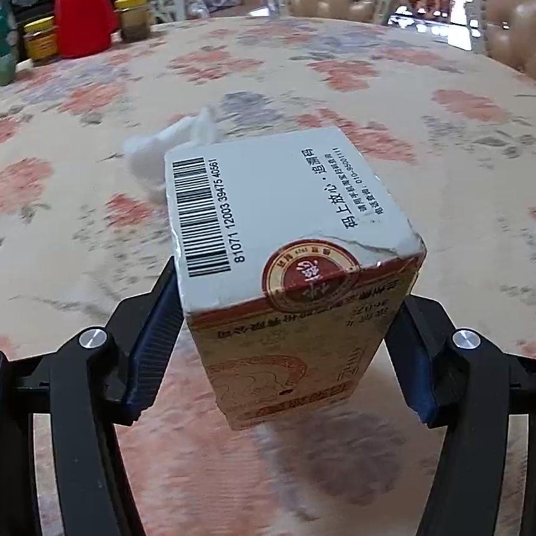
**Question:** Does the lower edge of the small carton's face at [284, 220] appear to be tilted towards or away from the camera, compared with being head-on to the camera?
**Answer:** towards

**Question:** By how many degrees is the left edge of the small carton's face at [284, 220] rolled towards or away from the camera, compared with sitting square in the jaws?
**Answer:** 0°

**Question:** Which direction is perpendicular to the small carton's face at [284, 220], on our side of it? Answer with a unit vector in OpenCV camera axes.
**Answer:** x=-0.01, y=-0.56, z=-0.83

